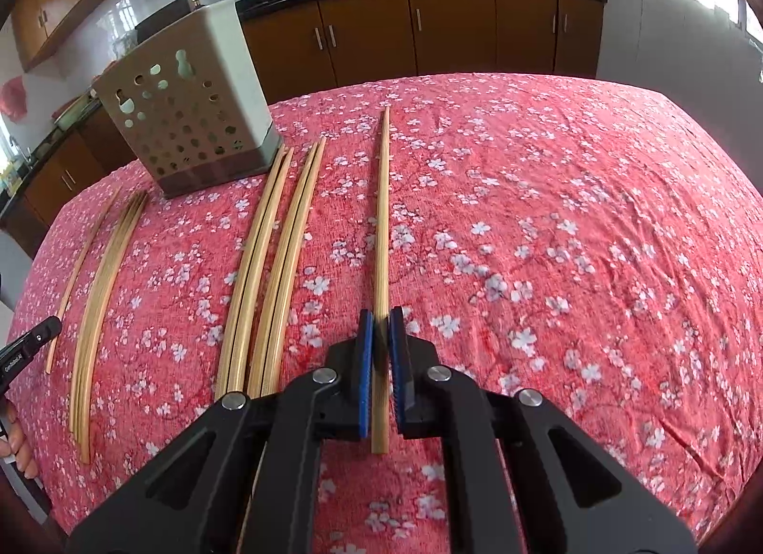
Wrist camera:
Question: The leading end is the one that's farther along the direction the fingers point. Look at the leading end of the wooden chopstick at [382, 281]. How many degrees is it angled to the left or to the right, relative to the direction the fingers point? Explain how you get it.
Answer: Ends: upper [384, 107]; lower [379, 453]
Axis, lower to upper (right, down, forward): (0.02, -0.85, 0.53)
Fingers: (0.00, -0.36, 0.93)
Result: to the right by 1 degree

